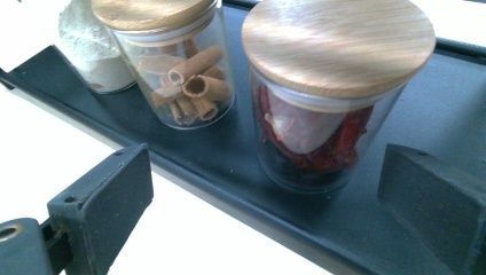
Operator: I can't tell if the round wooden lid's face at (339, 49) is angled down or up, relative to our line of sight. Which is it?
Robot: up
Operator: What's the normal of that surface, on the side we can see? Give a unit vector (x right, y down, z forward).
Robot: [-0.09, -0.57, -0.82]
